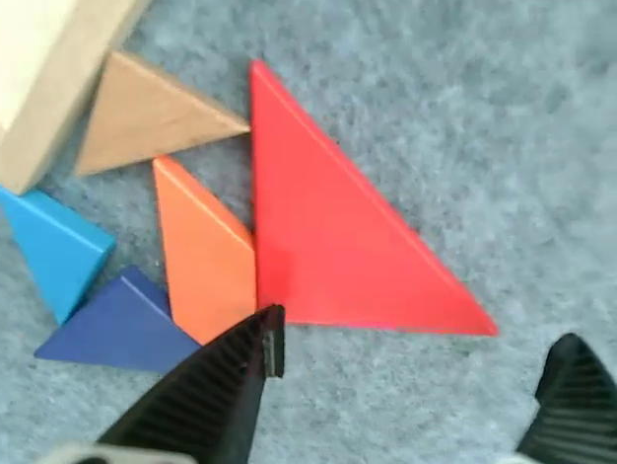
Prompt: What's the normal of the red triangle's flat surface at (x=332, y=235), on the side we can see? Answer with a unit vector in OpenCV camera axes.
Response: (-0.07, 0.42, -0.91)

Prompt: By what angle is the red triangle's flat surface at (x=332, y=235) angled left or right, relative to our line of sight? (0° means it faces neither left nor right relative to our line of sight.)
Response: left by 1°

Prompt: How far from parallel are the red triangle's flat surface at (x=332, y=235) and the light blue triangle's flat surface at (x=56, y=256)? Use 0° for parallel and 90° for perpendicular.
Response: 1°

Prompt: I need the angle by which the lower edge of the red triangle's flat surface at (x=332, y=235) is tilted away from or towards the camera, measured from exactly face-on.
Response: away by 25°

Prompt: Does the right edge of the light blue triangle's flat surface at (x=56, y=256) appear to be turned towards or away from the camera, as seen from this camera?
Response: towards

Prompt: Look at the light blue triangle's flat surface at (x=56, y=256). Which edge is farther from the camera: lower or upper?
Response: lower

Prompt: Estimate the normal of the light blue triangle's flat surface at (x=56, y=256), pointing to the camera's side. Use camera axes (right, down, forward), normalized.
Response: (-0.08, 0.40, -0.91)

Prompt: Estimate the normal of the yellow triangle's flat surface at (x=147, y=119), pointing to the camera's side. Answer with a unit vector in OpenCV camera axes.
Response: (-0.08, 0.45, -0.89)

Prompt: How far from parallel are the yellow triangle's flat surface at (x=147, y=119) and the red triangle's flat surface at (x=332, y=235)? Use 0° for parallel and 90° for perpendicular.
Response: 2°

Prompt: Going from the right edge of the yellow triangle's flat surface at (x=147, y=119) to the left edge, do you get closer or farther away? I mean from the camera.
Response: farther away

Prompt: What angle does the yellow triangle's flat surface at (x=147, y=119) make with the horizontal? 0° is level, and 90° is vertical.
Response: 2°

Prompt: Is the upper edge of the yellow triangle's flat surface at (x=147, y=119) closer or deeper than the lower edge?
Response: closer

